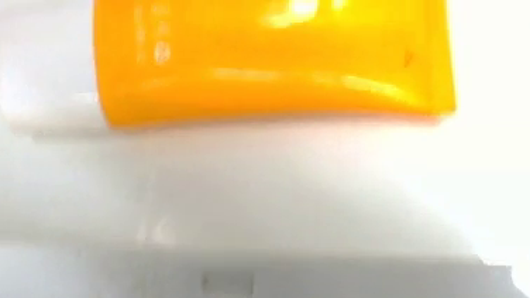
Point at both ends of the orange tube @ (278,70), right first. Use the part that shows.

(458,71) and (95,70)

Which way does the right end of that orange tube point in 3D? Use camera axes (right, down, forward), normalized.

x=1.00, y=-0.01, z=0.00

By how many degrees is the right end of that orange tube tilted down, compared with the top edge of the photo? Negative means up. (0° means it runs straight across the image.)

0

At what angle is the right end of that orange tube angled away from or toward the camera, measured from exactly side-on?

away from the camera by 2°

